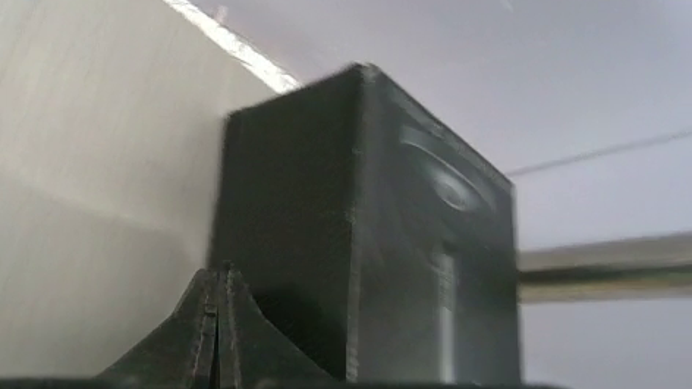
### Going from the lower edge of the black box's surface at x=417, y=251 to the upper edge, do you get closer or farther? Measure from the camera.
farther

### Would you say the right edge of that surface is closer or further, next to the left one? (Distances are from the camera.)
further

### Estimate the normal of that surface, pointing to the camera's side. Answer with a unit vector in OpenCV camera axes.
x=0.78, y=-0.21, z=-0.60

